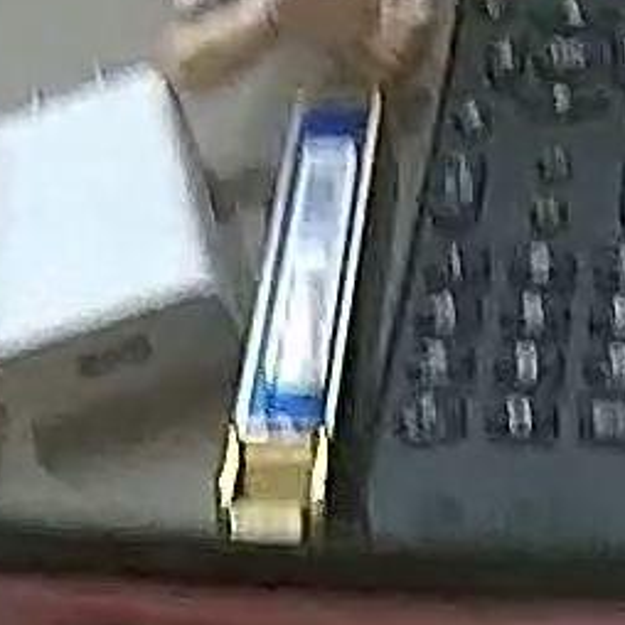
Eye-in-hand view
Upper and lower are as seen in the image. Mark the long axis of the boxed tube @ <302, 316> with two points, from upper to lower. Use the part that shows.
<342, 89> and <263, 543>
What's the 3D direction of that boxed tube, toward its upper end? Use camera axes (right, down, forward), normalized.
x=0.14, y=-0.83, z=0.53
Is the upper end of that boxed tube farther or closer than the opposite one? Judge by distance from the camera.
Farther
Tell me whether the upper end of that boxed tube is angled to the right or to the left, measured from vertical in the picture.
To the right
